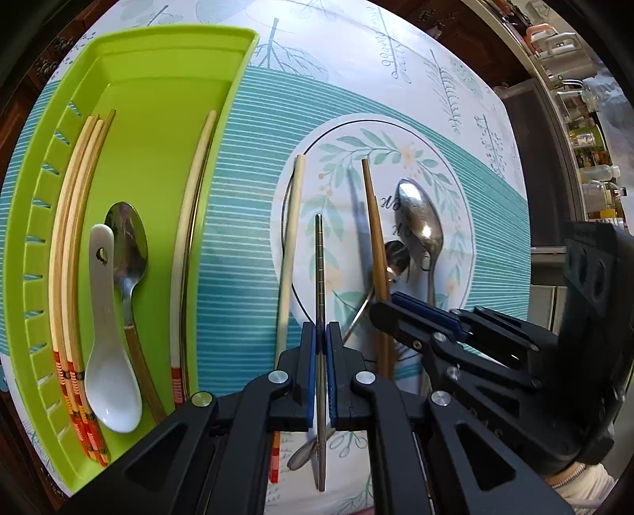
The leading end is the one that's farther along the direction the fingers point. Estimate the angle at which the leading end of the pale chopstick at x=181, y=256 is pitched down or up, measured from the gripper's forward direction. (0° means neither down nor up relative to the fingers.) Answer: 74° up
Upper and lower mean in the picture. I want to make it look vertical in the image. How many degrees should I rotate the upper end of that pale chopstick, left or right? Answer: Turn it 6° left
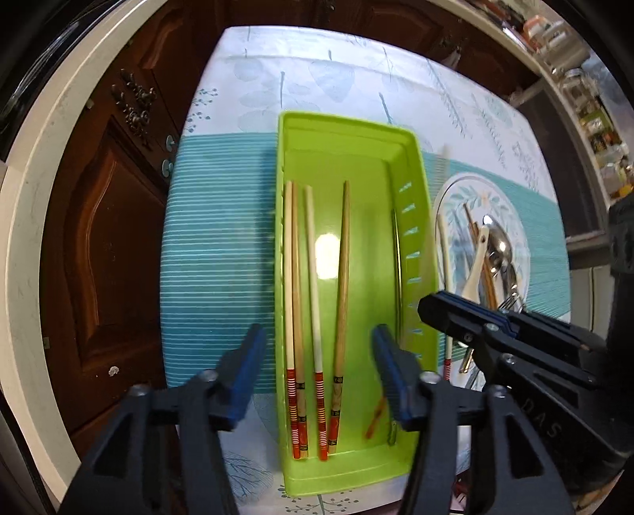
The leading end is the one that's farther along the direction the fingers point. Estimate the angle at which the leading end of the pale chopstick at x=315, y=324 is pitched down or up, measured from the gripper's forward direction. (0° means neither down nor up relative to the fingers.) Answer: 68° up
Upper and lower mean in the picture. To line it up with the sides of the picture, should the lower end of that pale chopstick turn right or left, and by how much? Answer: Turn it 3° left
